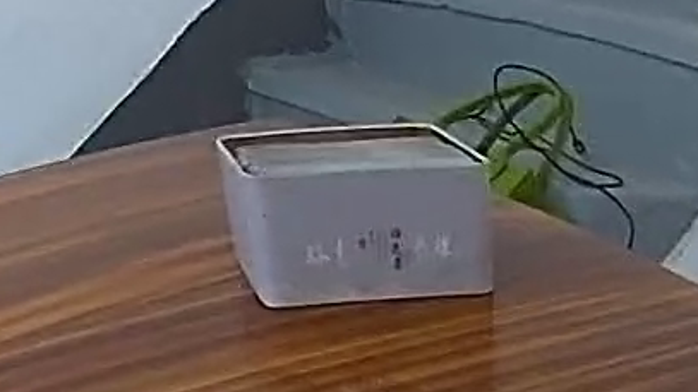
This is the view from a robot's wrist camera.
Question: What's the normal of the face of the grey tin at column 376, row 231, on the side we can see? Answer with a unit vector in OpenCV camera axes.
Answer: [0.25, 0.19, -0.95]

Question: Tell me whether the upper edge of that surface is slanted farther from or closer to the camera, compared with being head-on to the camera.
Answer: Closer

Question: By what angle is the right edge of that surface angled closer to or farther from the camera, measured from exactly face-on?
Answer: Farther by 16°

